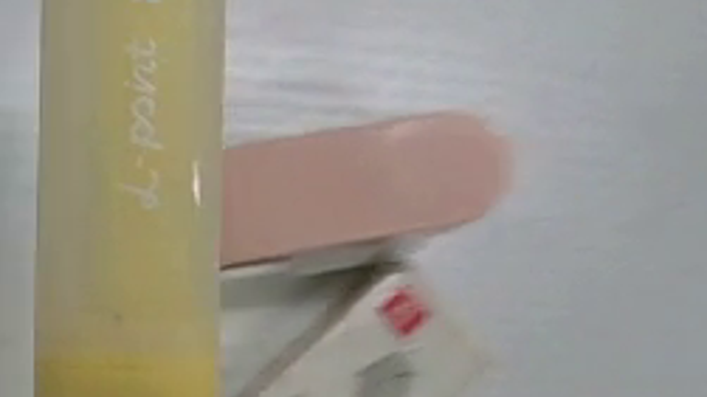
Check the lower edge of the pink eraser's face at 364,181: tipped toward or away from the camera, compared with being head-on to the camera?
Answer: Toward
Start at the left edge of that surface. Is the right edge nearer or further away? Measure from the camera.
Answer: Further away
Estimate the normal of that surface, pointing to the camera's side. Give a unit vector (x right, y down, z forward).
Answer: (0.17, -0.17, -0.97)
